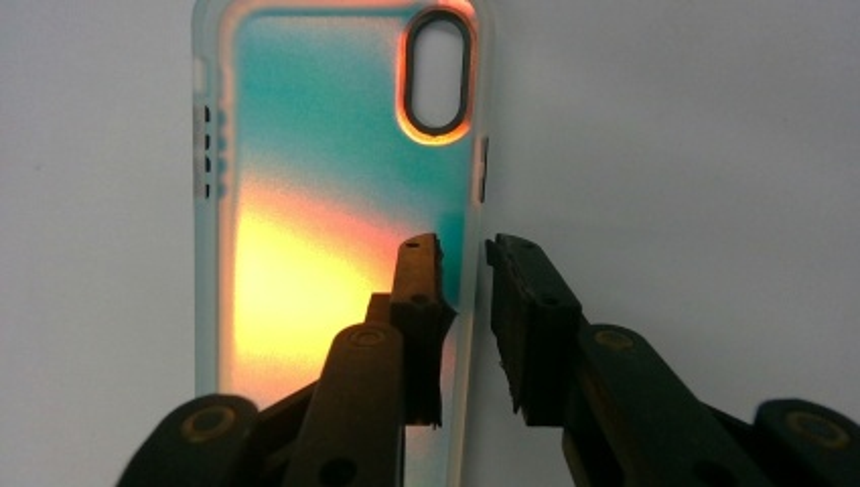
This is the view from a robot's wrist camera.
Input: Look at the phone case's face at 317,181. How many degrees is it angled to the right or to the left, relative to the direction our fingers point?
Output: left by 7 degrees
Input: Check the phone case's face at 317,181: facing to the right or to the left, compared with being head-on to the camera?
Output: left
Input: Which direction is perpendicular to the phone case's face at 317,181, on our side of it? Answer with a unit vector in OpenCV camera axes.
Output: x=-0.11, y=0.13, z=-0.99
